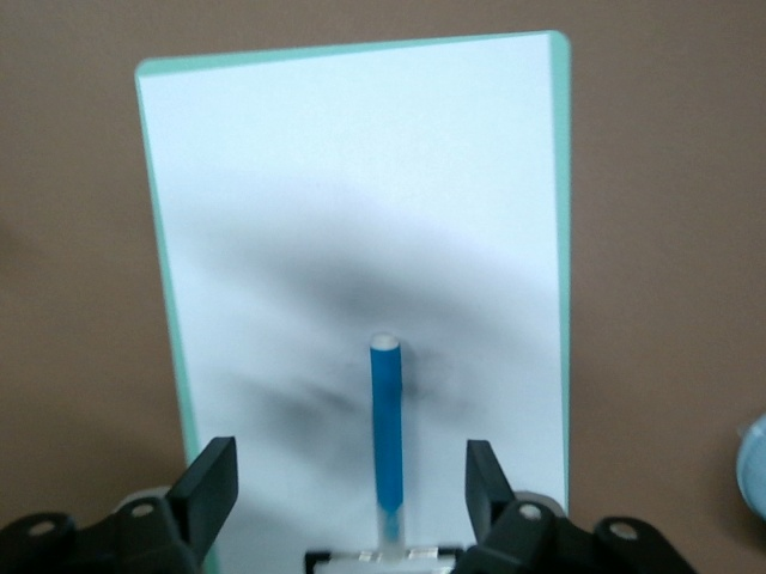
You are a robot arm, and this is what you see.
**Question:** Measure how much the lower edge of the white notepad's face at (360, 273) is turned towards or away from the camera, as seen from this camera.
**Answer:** 7 degrees away from the camera

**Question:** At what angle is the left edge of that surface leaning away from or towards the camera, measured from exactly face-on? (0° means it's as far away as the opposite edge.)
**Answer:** 5 degrees away from the camera

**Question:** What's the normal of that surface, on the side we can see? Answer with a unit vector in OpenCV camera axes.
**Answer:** (-0.03, 0.15, -0.99)

